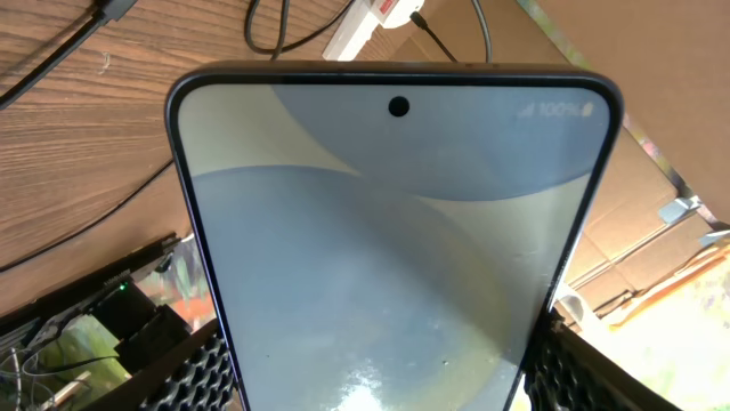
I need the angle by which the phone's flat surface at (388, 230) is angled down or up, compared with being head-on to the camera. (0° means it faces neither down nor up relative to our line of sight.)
Down by 33°

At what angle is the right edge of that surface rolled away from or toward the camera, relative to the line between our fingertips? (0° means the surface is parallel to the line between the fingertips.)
Toward the camera by 1°

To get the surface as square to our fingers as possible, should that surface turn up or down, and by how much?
Turn it up by 3°

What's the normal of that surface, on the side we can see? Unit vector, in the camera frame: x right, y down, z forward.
(-0.02, 0.49, -0.87)

